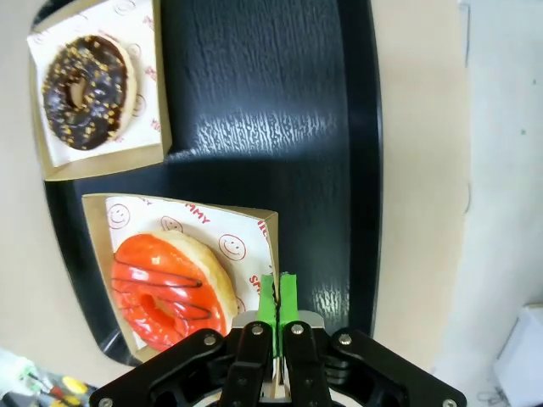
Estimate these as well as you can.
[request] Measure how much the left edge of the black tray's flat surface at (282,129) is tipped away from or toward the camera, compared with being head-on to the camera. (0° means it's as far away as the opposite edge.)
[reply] 5° away
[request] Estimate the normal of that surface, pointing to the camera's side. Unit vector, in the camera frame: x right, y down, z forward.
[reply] (-0.12, 0.28, -0.95)
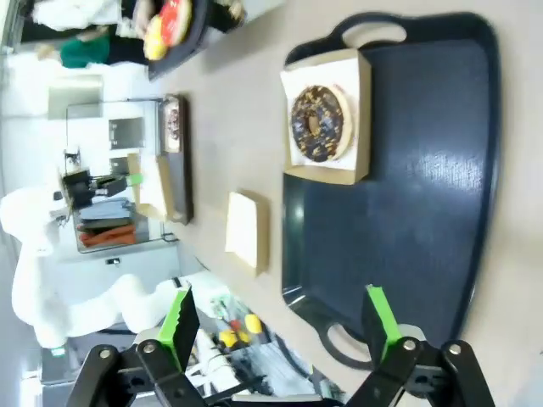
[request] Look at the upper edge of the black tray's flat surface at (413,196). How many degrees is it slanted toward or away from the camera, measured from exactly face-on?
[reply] 6° toward
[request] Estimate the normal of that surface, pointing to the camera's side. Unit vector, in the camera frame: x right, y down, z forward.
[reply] (-0.83, 0.11, -0.54)
